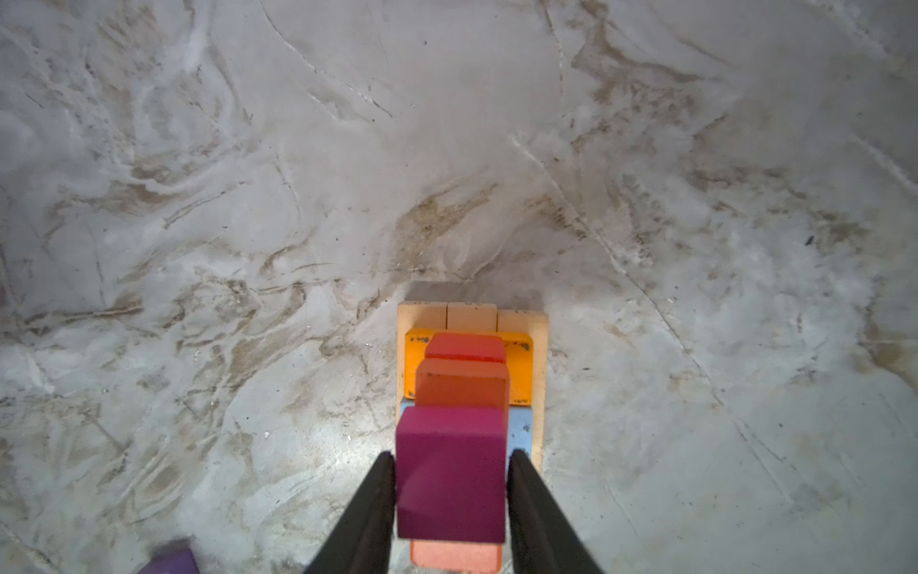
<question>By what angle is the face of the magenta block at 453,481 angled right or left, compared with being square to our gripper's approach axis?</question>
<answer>Left by 5°</answer>
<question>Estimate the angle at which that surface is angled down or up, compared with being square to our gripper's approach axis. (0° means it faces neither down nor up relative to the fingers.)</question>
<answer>Up by 27°</answer>
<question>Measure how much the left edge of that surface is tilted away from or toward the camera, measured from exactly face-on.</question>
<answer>Away by 5°</answer>
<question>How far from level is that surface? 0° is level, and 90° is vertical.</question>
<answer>4°</answer>
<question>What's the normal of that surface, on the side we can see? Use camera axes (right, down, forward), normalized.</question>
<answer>(-0.05, 0.00, -1.00)</answer>
